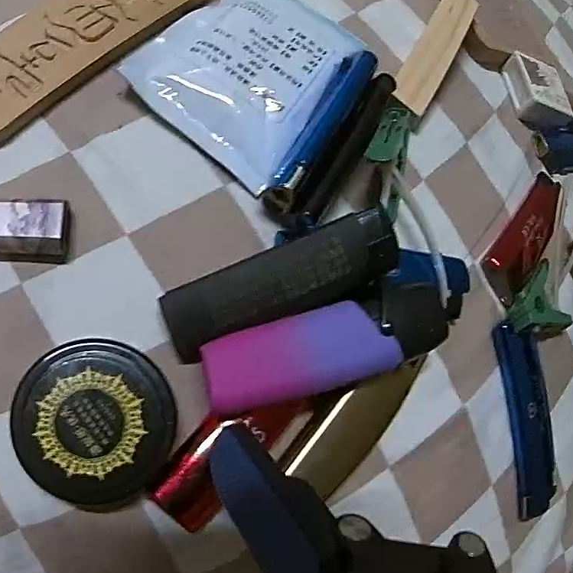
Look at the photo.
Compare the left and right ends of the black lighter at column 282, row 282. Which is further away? the right end
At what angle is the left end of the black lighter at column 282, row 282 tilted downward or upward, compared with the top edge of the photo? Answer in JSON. {"direction": "down", "degrees": 22}
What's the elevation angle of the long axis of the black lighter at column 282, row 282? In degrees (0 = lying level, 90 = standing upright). 10°
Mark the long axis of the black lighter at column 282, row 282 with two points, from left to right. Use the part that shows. column 165, row 326 and column 395, row 235
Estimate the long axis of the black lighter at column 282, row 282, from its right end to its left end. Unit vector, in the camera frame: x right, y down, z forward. [-0.92, 0.34, -0.19]
